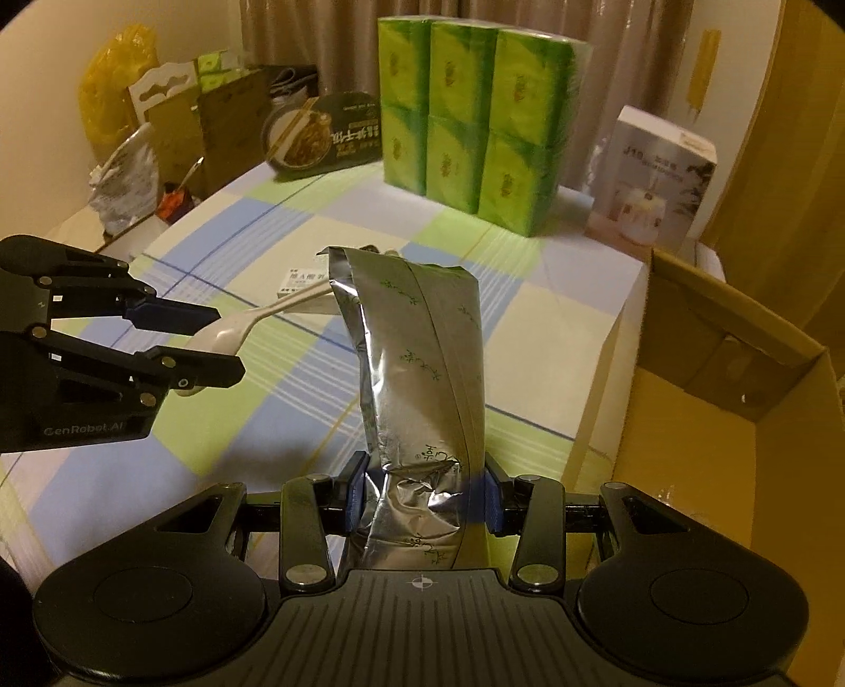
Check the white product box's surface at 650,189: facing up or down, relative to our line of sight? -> Down
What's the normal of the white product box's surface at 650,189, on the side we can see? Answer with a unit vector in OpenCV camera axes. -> (-0.53, 0.63, -0.57)
